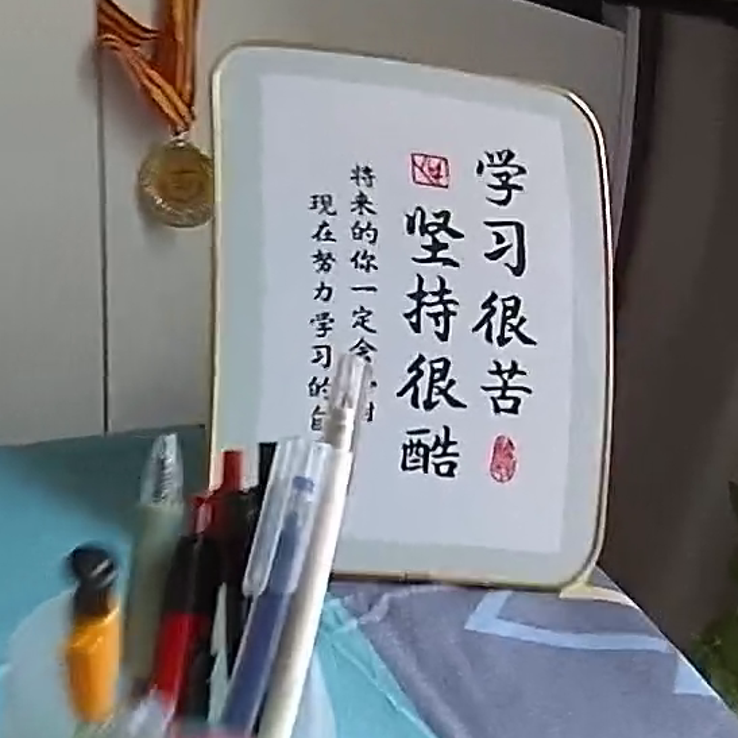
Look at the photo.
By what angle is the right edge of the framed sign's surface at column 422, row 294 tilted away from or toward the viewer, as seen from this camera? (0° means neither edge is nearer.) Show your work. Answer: Normal (right, down, forward): [0.24, -0.06, -0.97]
Result: 18° away.
